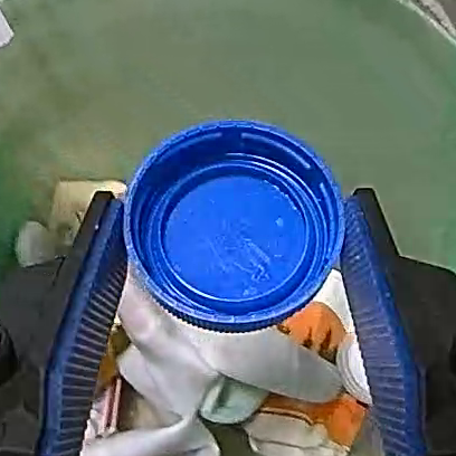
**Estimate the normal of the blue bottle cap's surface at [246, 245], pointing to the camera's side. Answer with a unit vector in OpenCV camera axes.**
(-0.07, -0.44, -0.89)

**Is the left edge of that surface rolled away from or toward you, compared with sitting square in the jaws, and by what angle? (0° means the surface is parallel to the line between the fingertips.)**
4° away from me

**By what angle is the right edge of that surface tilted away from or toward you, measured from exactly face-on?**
3° toward me

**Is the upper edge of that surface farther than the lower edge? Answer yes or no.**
Yes

